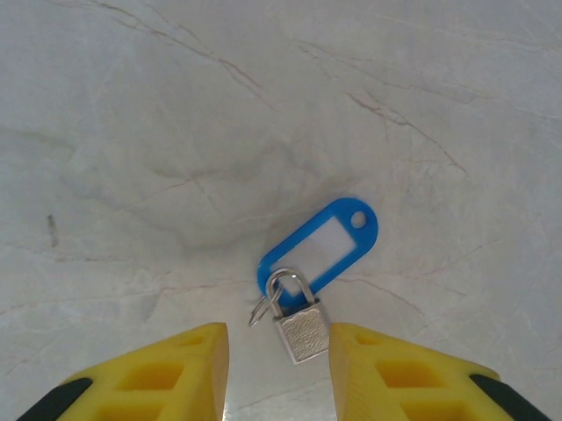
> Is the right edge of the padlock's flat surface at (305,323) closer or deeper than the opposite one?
Deeper
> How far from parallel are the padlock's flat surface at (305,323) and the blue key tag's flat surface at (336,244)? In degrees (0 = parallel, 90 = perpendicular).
1 deg
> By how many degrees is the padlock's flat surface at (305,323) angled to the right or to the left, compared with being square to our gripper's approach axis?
5 deg right
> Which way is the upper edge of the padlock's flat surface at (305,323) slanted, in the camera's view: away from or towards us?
Towards
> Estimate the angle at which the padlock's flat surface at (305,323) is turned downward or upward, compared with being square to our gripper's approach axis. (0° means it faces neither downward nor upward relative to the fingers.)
20 deg up
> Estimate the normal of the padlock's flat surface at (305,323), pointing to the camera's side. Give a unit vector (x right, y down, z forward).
(0.09, 0.09, -0.99)
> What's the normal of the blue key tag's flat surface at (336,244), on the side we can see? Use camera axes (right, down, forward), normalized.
(0.10, 0.08, -0.99)
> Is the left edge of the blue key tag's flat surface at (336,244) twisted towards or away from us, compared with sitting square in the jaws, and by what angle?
5 deg towards
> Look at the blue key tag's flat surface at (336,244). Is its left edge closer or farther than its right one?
Closer
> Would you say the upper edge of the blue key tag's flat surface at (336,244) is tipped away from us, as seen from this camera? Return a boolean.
False
